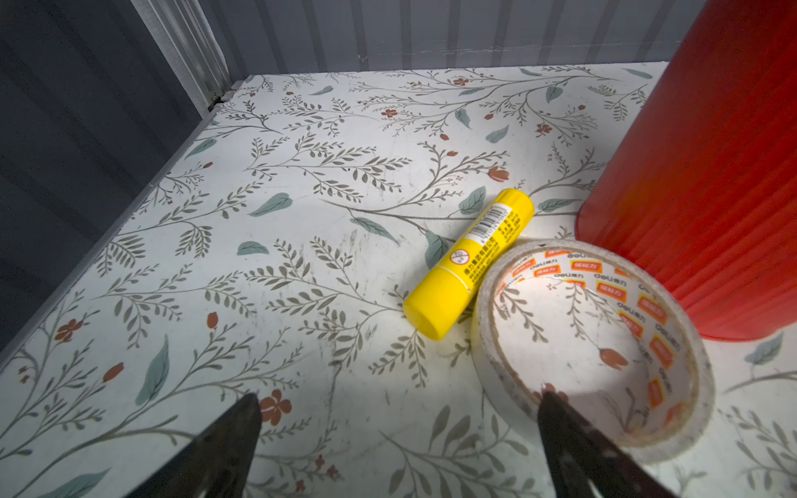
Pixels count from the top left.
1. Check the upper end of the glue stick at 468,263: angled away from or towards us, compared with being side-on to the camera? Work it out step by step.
Ends: upper 524,193; lower 416,328
Axis, lower to upper (right, down, forward): x=0.66, y=-0.63, z=0.40
Result: away
